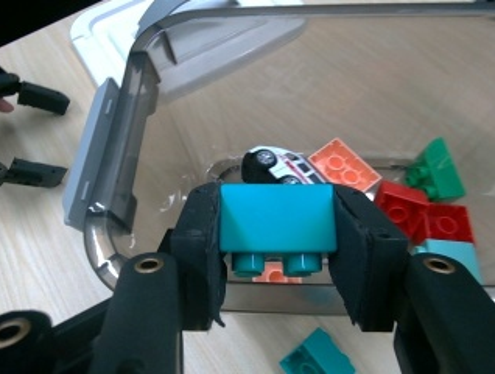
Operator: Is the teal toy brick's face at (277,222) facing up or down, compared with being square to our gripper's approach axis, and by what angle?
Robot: 34° up
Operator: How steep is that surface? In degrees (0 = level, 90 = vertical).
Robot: 13°
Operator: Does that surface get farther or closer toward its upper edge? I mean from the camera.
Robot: farther
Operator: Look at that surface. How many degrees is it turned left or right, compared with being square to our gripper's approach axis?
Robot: 2° right
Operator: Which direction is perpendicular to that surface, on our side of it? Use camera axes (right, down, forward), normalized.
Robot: x=0.04, y=-0.27, z=-0.96
